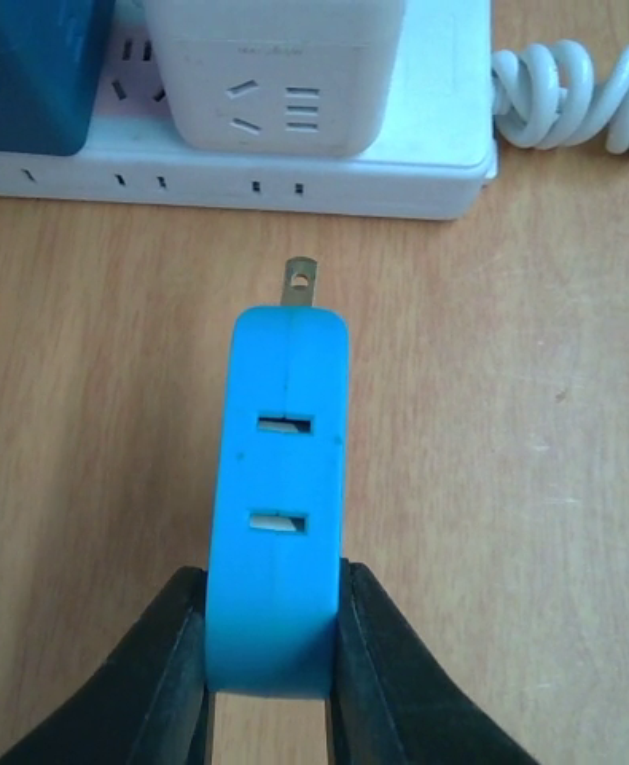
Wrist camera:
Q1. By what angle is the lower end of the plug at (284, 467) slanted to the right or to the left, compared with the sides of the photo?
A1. Left by 5 degrees

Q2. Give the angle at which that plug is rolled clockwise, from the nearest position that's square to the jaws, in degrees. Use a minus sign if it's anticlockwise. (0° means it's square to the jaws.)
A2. 6

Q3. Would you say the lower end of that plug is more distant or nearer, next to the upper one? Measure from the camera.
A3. Nearer

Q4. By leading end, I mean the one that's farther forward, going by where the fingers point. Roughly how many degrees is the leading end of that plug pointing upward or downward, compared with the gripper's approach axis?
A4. Up by 47 degrees

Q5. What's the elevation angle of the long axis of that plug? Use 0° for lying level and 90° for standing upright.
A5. 3 degrees

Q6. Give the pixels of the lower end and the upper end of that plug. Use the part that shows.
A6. (266, 696) and (301, 258)

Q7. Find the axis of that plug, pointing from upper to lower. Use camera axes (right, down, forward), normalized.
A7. [-0.07, 0.96, -0.29]

